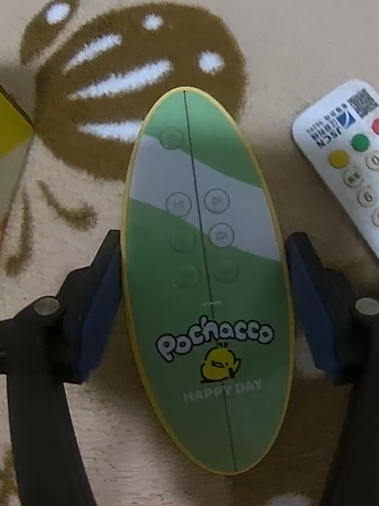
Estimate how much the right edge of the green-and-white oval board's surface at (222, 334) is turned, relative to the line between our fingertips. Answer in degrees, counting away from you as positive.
2
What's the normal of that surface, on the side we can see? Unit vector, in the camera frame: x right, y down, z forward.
(-0.01, -0.05, -1.00)
